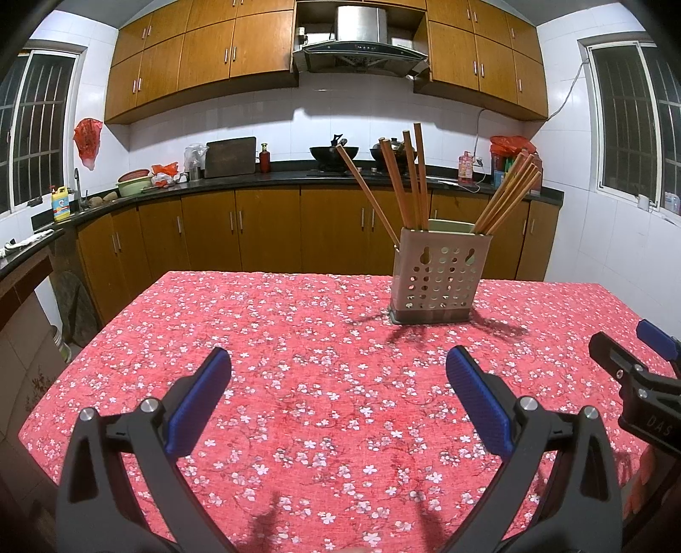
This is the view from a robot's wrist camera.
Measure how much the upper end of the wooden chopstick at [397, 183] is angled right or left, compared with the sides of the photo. 16° left
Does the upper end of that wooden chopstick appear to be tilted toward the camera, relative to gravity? yes
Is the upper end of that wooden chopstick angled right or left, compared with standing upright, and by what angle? 19° left
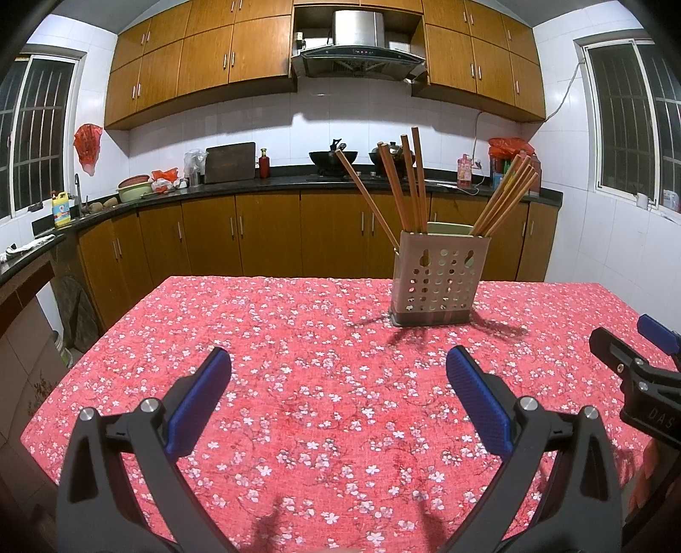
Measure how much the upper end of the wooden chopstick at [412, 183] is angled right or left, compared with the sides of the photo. 9° left
